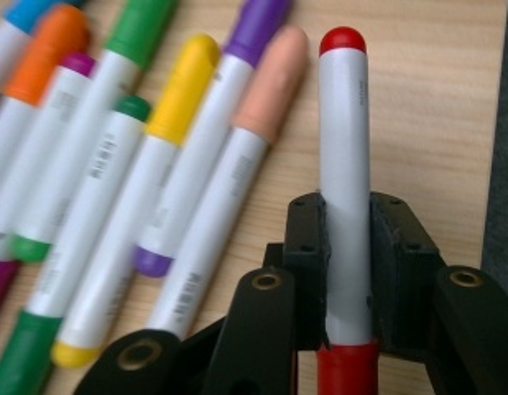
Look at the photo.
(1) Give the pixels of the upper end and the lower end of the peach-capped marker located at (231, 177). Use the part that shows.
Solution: (297, 28) and (164, 333)
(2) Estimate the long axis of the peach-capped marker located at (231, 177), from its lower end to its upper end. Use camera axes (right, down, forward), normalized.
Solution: [0.38, -0.92, 0.06]
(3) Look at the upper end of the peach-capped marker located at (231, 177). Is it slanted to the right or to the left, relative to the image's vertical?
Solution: right
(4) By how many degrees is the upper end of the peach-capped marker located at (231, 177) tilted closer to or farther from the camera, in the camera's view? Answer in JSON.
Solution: {"direction": "farther", "degrees": 6}
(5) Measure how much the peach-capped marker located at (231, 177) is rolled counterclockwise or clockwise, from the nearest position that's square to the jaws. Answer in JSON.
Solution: {"direction": "CW", "degrees": 23}
